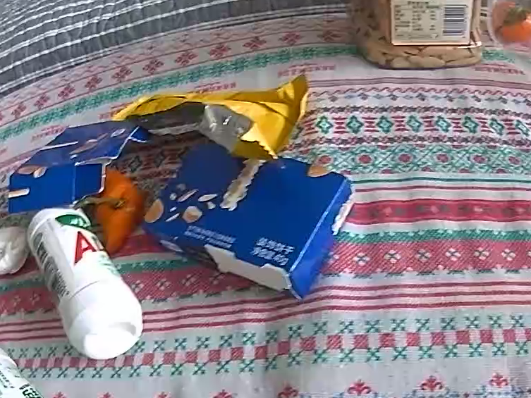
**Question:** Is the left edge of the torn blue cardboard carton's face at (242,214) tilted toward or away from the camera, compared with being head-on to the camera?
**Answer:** Away

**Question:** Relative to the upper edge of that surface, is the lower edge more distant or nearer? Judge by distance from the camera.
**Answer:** Nearer

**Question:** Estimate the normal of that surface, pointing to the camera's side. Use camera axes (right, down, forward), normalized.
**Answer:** [-0.30, -0.60, -0.74]

